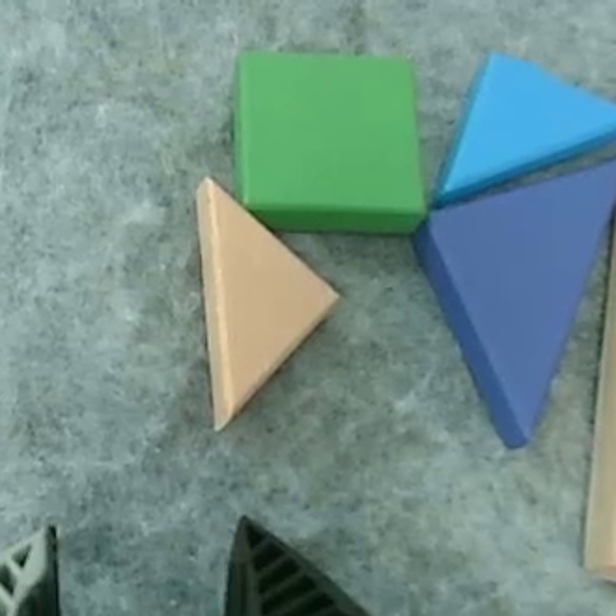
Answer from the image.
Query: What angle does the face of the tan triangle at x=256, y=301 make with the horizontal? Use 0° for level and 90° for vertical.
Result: 3°
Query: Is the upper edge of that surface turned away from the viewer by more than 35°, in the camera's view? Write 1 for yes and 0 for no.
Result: 0
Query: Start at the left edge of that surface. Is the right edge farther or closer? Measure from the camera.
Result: farther
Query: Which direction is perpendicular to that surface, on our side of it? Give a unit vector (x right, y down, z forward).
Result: x=0.32, y=-0.38, z=-0.87
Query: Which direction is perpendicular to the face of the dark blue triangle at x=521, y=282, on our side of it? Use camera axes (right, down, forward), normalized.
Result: x=0.25, y=-0.39, z=-0.89
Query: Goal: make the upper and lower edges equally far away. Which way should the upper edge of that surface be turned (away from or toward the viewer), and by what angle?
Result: turn it toward the viewer by 27°
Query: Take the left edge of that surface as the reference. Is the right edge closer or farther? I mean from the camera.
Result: farther
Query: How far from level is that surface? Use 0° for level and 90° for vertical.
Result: 1°
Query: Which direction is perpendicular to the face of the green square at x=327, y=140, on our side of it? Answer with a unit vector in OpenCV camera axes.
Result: x=0.24, y=-0.39, z=-0.89
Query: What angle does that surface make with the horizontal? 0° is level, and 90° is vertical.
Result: 2°
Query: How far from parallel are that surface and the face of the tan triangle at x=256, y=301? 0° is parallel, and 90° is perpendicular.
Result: 5°
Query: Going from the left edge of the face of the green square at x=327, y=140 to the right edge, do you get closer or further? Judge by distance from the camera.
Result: further
